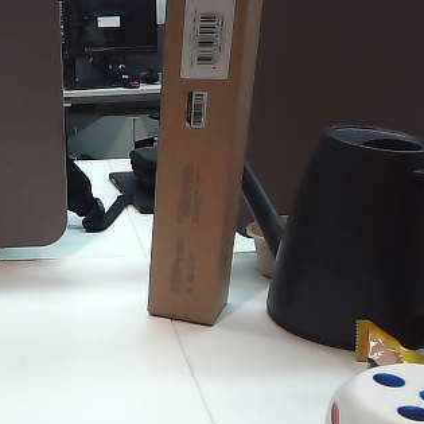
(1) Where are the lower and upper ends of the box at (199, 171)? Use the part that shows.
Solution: (184, 321) and (216, 0)
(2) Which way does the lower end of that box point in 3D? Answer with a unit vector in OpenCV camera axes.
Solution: [-0.09, 0.96, 0.26]
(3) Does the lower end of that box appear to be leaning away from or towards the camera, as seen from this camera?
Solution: Away
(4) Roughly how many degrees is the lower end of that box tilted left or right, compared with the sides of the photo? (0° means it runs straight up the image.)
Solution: Left by 6 degrees
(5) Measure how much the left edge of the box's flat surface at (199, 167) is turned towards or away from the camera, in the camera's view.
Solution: Away by 15 degrees
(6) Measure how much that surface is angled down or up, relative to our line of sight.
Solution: Down by 10 degrees
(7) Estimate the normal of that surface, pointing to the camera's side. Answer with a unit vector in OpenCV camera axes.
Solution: [-0.24, 0.23, -0.94]
